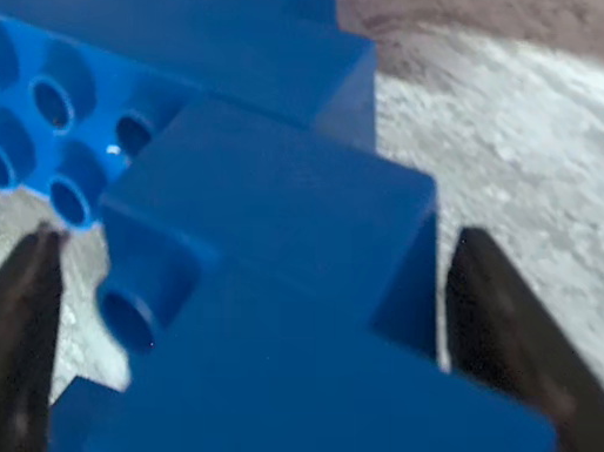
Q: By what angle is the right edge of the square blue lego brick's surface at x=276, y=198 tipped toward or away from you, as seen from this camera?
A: 1 deg toward.
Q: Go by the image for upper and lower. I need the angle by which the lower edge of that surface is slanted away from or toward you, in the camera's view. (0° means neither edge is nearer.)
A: 43 deg toward.
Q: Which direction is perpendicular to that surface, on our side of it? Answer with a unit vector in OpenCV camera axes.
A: (0.01, -0.67, -0.74)
